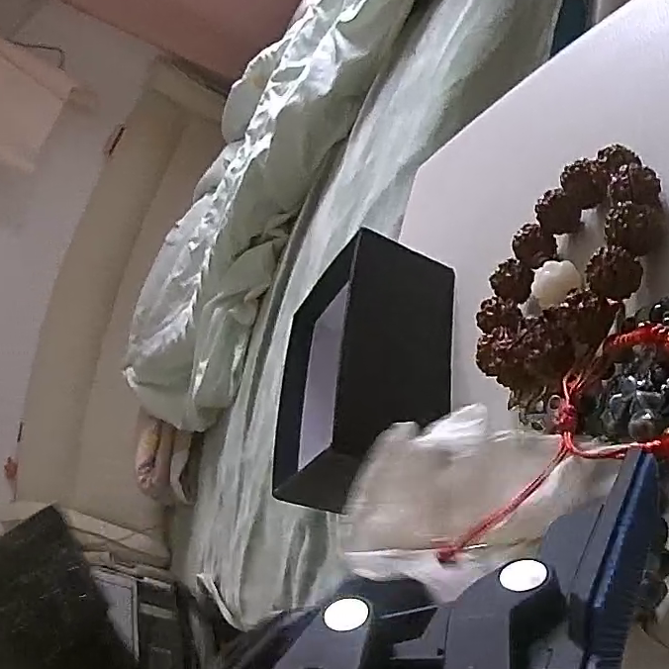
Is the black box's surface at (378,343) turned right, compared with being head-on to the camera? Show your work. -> Normal (right, down, forward): x=0.40, y=-0.38, z=-0.83
Result: Yes.
